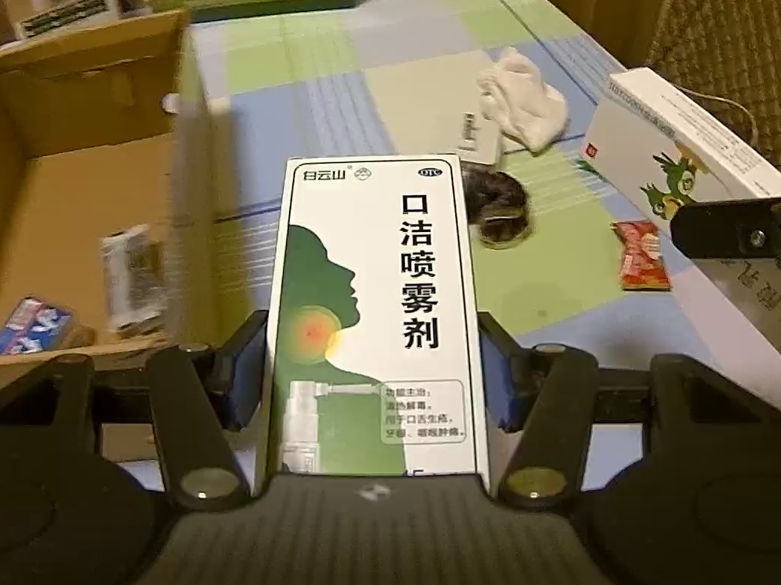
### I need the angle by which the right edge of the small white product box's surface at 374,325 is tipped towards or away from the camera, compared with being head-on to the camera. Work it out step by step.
Normal (right, down, forward): x=-0.02, y=-0.46, z=-0.89
Result: Towards by 3 degrees.

